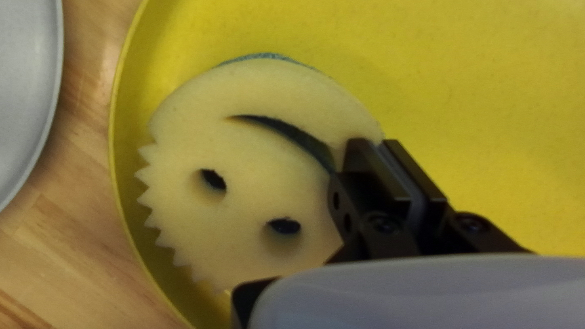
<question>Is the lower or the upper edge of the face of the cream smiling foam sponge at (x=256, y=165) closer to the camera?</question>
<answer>The upper edge</answer>
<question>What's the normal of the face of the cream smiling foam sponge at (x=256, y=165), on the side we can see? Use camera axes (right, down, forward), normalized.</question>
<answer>x=0.00, y=0.41, z=-0.91</answer>
